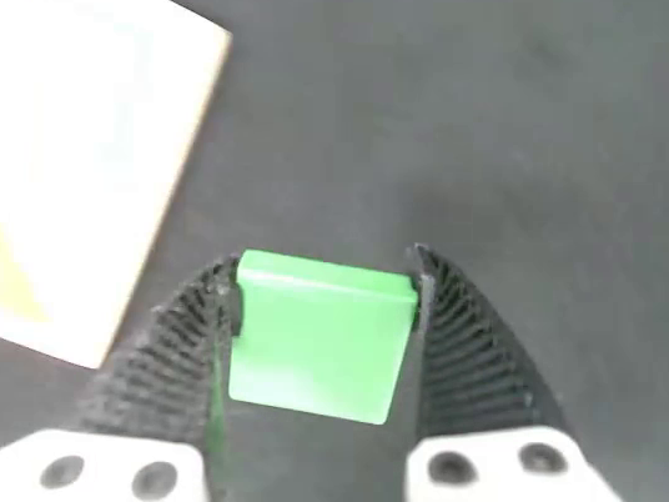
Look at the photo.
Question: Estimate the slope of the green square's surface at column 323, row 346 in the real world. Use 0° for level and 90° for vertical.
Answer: 10 deg

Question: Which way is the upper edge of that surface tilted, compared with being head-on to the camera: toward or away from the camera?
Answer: toward the camera

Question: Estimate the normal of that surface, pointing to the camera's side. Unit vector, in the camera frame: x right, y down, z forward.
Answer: [-0.03, 0.55, -0.84]

